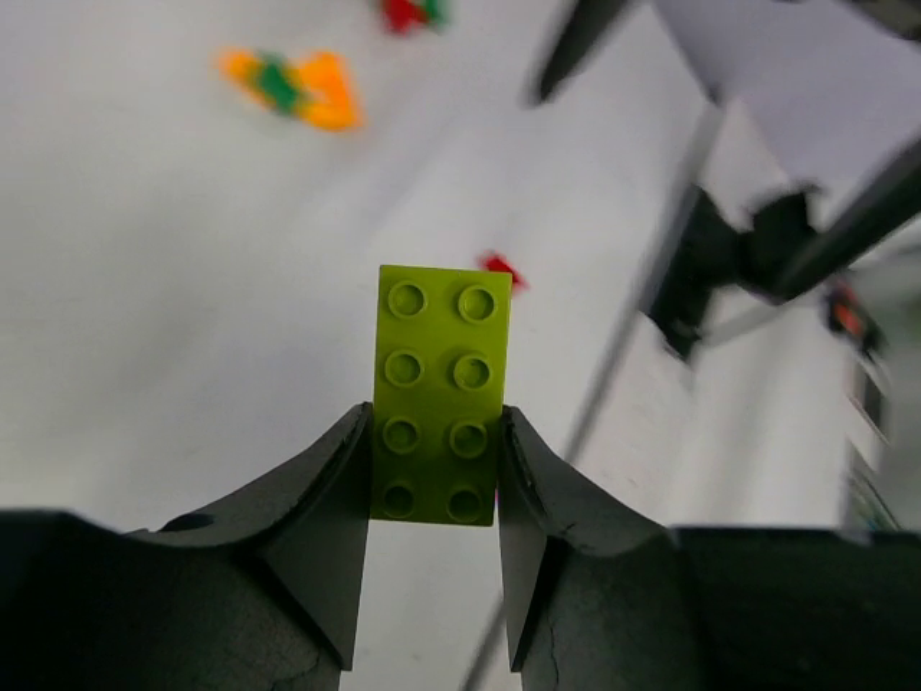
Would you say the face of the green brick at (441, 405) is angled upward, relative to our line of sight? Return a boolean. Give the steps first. Normal (right, down, forward): [0.04, 0.10, -0.99]
Result: false
